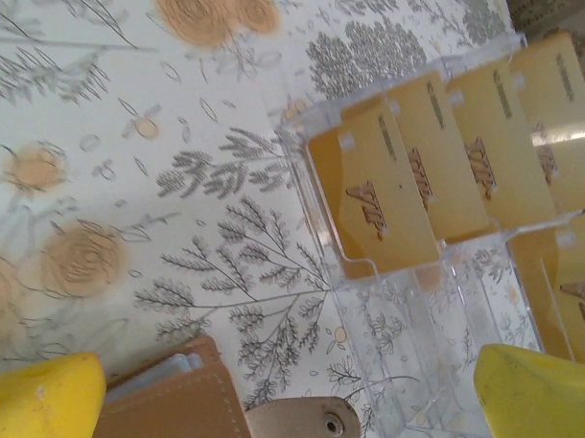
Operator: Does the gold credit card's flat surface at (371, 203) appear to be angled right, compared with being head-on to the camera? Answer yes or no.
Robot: no
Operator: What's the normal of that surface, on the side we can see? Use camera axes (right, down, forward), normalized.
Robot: (-0.54, 0.18, -0.82)
